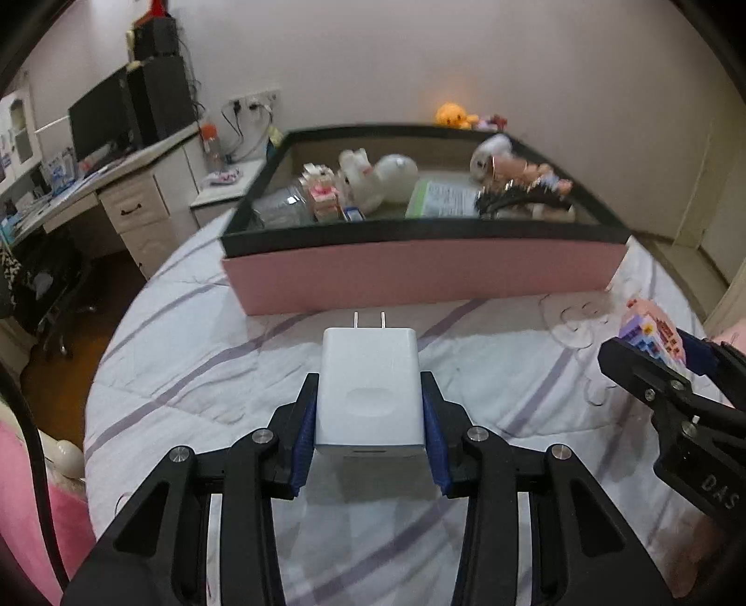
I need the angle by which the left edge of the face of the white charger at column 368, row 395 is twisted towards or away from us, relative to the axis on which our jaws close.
2 degrees towards.
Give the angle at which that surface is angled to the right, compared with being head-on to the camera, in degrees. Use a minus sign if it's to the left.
4
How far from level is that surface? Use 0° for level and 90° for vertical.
6 degrees.
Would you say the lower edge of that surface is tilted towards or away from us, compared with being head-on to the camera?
Towards.
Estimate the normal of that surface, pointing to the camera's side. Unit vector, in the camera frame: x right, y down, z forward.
(0.07, -0.63, -0.77)
